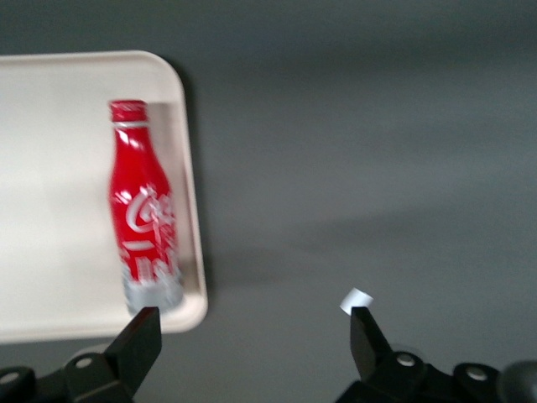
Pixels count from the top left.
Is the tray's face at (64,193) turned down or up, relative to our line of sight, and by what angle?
Down by 14°.
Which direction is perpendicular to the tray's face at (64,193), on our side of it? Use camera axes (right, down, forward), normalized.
(0.03, 0.24, -0.97)
